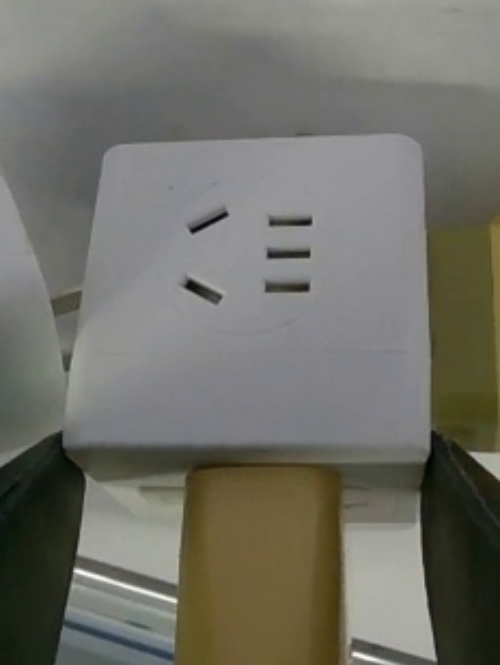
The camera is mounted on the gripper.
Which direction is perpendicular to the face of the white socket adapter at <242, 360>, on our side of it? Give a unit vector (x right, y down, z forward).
(-0.10, -0.47, -0.88)
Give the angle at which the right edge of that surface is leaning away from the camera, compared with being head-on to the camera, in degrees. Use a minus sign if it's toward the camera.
-7
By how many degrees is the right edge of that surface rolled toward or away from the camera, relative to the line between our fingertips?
Toward the camera by 3°.
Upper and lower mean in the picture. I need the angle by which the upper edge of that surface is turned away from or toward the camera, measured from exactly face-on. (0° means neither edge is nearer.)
Away from the camera by 26°.
